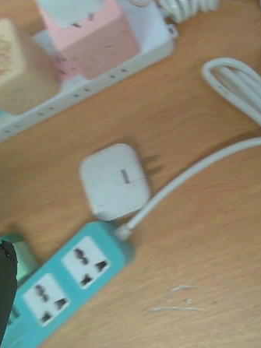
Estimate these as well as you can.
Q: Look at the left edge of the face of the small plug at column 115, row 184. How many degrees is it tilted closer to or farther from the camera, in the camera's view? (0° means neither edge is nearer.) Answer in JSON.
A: {"direction": "farther", "degrees": 17}
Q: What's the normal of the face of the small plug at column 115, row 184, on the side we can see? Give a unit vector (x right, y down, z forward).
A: [-0.24, -0.13, -0.96]
